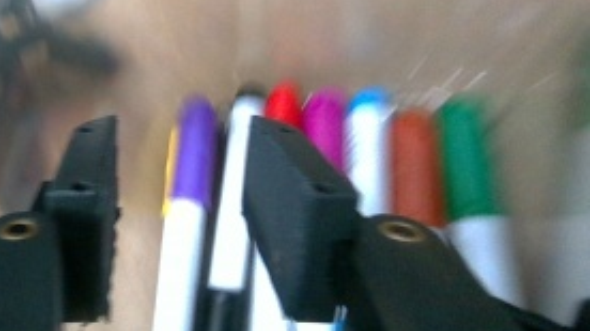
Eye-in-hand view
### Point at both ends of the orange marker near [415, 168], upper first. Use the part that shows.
[412, 110] and [418, 227]

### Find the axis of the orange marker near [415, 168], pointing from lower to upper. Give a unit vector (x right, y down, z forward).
x=0.05, y=-0.95, z=0.30

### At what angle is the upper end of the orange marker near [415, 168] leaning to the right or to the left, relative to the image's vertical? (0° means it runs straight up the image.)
to the left by 3 degrees

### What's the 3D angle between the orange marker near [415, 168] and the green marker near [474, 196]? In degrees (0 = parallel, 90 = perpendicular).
6 degrees

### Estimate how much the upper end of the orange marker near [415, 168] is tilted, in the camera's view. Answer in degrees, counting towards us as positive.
-18

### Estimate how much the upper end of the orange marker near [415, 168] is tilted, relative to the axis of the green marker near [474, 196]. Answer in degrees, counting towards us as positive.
-3

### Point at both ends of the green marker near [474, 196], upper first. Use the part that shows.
[454, 97] and [497, 303]

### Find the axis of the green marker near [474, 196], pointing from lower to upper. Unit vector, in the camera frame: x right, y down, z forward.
x=-0.06, y=-0.96, z=0.28

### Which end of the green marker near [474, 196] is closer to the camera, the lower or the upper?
the lower end

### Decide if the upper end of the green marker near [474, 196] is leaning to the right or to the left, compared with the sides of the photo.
to the left

